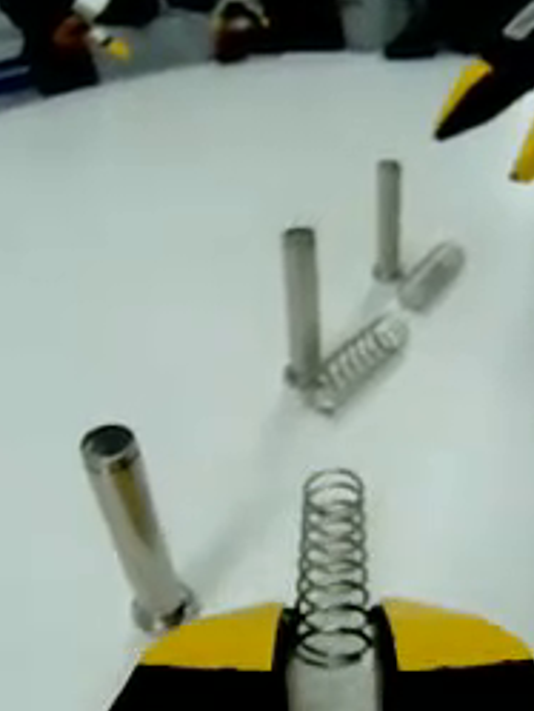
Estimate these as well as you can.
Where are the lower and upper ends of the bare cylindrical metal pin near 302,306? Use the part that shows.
306,387 and 298,226
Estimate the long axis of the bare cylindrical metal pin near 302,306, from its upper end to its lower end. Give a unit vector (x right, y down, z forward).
x=0.08, y=0.84, z=0.54
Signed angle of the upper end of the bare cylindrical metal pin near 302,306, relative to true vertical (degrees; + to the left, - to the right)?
0
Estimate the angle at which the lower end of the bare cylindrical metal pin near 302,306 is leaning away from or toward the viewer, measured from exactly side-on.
away by 29 degrees
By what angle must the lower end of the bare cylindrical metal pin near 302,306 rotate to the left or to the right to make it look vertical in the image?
turn it left by 3 degrees
